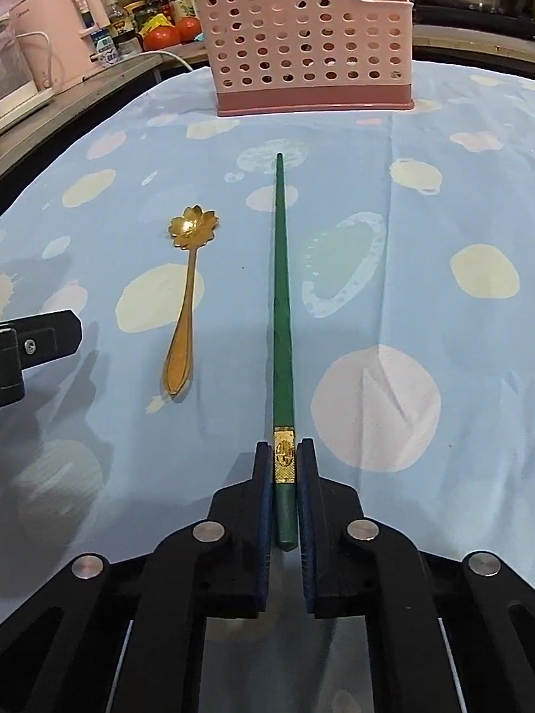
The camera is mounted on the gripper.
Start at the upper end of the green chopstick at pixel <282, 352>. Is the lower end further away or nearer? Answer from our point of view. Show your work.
Ends: lower <286, 550>; upper <279, 154>
Axis, upper to lower (right, down, forward): x=-0.01, y=0.80, z=-0.60
Result: nearer
